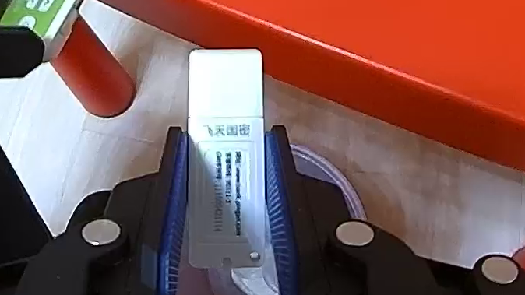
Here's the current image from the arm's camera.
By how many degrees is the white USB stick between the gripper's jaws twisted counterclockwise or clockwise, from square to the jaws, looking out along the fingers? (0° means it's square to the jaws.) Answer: 2° clockwise.
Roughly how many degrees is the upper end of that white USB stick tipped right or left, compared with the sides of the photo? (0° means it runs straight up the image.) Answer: 2° right.
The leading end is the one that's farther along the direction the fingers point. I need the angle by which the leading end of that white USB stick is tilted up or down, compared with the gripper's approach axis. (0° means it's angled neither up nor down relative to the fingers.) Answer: 57° up.
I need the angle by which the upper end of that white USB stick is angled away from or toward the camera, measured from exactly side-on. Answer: 3° away.
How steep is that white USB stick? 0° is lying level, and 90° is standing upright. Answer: 13°.
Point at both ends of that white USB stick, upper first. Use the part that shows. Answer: x=231, y=49 and x=223, y=268
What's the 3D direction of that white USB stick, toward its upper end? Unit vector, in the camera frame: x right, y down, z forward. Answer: [0.02, -1.00, 0.07]
